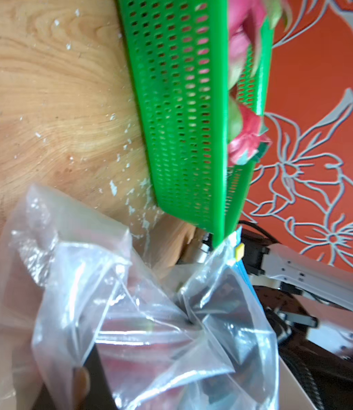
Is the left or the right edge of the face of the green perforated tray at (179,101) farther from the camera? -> left
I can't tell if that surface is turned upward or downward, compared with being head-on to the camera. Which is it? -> down
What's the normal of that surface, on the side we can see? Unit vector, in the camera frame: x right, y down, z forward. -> x=-0.51, y=0.61, z=-0.61
